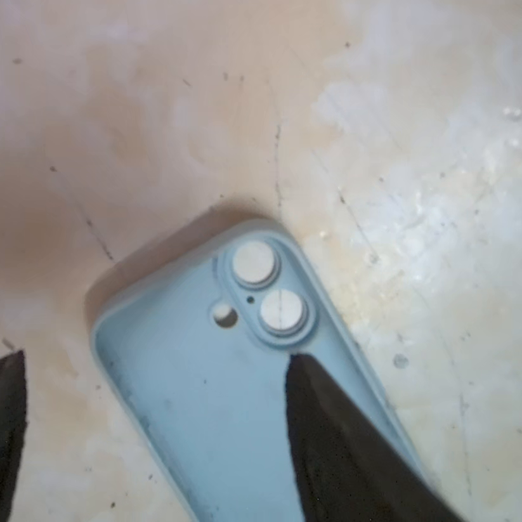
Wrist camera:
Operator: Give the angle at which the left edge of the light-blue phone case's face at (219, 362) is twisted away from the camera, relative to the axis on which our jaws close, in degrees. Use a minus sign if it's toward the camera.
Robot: 6
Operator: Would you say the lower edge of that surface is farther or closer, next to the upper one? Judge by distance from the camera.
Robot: farther
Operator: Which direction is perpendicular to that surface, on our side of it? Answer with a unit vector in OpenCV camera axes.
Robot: [0.13, 0.38, -0.92]
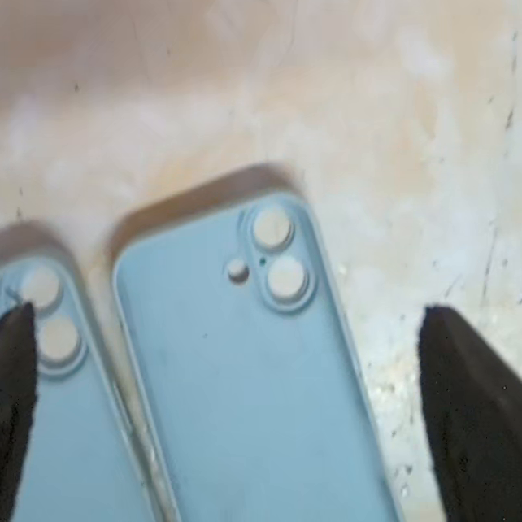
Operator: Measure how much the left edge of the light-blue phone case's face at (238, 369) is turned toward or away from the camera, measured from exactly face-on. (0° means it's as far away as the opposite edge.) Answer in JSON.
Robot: {"direction": "toward", "degrees": 8}
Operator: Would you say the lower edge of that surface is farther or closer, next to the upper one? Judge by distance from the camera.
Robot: farther
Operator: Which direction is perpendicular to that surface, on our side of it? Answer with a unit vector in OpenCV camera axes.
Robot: [0.16, 0.28, -0.95]
